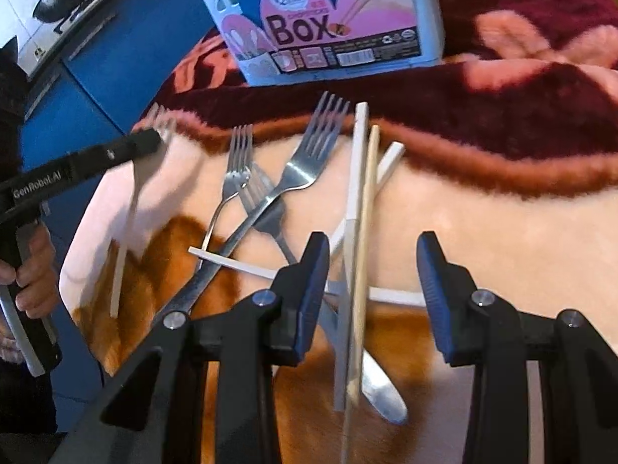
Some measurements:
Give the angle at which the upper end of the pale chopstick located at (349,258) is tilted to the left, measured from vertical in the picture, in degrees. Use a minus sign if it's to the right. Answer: -5
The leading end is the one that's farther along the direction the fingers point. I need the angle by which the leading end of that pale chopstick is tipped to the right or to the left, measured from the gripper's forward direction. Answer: To the right by 3 deg.
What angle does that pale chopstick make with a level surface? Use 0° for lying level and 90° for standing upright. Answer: 5 deg.
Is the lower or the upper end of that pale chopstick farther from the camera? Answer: The upper end.
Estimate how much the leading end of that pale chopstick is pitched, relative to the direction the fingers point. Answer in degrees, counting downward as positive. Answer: -34
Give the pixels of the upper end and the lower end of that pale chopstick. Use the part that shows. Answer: (363,102) and (337,411)
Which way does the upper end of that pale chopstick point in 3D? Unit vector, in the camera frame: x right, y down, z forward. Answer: (0.16, -0.88, 0.46)
